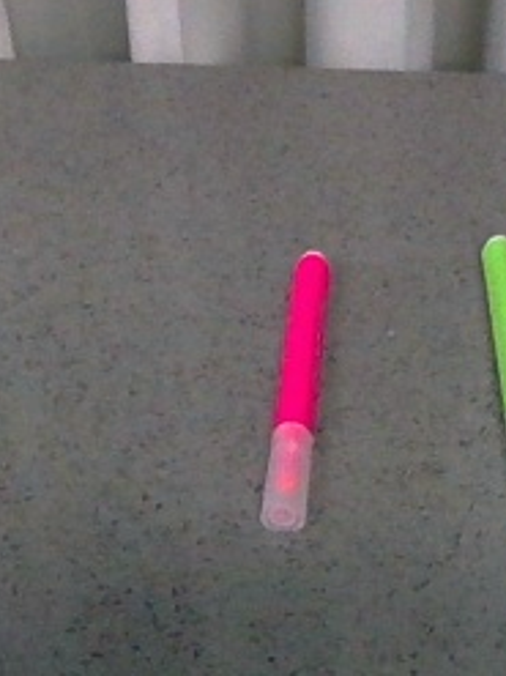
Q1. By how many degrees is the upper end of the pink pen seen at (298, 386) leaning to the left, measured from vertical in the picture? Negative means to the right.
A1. -7

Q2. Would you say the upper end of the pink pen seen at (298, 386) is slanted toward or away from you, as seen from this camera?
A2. Away

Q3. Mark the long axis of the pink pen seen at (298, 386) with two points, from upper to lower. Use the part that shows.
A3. (315, 252) and (281, 530)

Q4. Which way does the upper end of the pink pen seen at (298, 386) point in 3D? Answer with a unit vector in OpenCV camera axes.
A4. [0.13, -0.73, 0.67]

